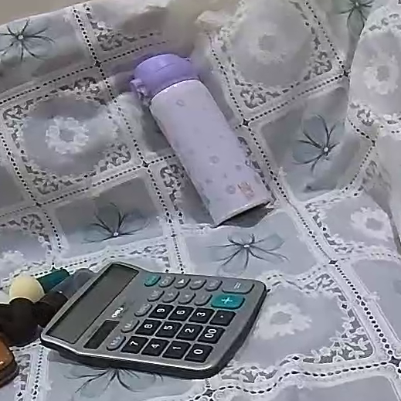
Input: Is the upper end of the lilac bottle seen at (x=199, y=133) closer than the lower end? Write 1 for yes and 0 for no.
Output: 0
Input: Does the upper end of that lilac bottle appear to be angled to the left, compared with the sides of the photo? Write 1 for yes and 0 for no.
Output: 1
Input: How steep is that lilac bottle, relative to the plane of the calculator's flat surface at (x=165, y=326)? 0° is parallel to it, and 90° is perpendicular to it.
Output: 55 degrees.
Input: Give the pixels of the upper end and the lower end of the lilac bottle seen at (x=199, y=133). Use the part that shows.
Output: (x=152, y=56) and (x=243, y=214)
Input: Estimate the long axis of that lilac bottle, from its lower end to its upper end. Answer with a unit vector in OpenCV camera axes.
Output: x=-0.44, y=-0.89, z=0.15
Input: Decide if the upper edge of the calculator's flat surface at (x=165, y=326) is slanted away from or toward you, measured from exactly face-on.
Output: Away.
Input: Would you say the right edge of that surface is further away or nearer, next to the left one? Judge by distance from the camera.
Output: Nearer.
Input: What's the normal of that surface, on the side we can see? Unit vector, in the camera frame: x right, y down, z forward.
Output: x=-0.17, y=-0.91, z=-0.38
